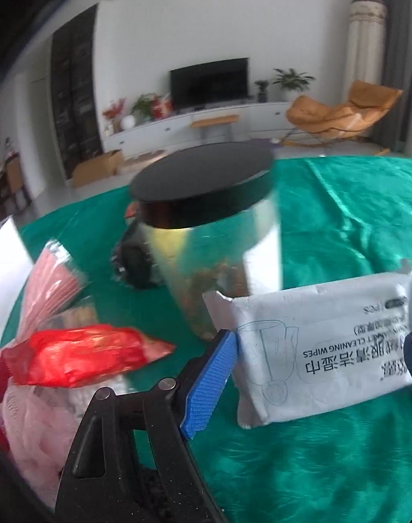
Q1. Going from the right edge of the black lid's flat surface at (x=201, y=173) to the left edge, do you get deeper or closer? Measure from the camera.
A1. Deeper.

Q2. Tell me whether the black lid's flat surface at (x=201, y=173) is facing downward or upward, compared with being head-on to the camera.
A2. Upward.

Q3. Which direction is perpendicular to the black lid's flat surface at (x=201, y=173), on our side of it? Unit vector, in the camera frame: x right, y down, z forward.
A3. (-0.26, -0.71, -0.66)

